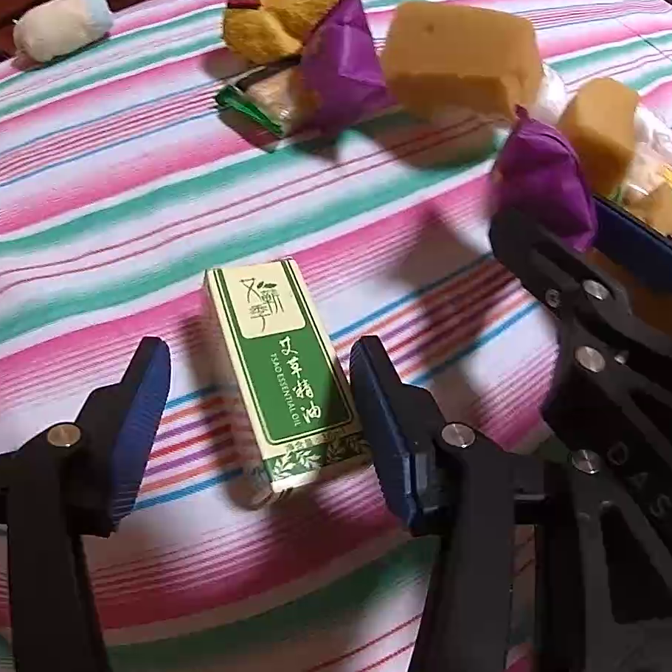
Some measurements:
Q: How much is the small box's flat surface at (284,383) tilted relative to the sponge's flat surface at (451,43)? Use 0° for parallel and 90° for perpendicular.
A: 47°
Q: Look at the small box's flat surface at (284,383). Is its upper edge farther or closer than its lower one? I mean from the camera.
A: Farther
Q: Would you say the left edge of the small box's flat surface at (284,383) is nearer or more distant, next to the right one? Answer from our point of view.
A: Nearer
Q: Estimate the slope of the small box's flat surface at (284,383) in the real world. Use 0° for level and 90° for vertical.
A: 10°
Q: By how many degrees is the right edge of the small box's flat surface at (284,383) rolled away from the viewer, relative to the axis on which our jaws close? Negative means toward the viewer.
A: 5
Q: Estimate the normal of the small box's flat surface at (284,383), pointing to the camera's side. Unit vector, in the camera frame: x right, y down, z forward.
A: x=0.23, y=-0.50, z=-0.84
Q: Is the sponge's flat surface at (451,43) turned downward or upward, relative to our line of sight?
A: Upward
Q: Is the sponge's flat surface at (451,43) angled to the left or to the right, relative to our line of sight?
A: To the left
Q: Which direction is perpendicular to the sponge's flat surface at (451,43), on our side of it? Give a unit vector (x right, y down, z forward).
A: x=-0.48, y=-0.14, z=-0.86
